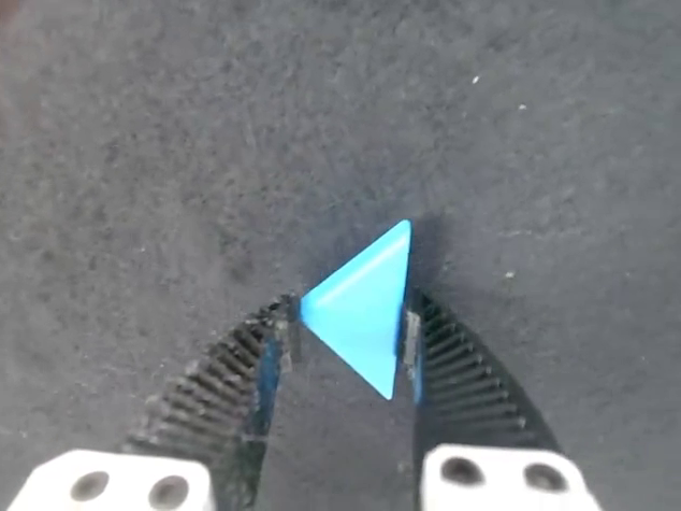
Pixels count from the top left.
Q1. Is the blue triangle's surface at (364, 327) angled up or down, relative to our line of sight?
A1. down

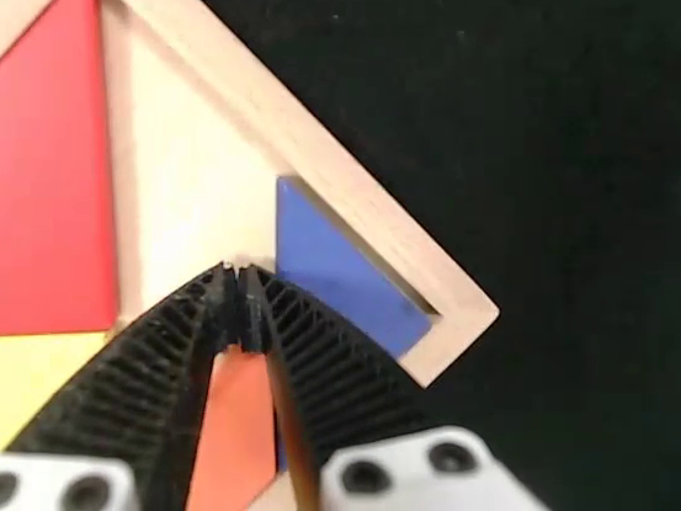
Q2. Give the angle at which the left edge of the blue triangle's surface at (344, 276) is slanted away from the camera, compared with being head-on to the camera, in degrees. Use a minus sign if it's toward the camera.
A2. -10

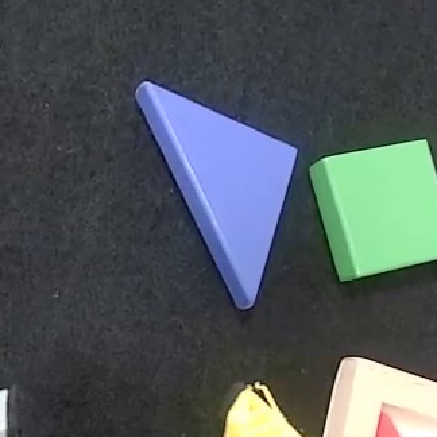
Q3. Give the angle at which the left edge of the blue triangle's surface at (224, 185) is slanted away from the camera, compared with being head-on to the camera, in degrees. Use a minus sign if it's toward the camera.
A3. -29

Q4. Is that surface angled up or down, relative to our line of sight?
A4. up

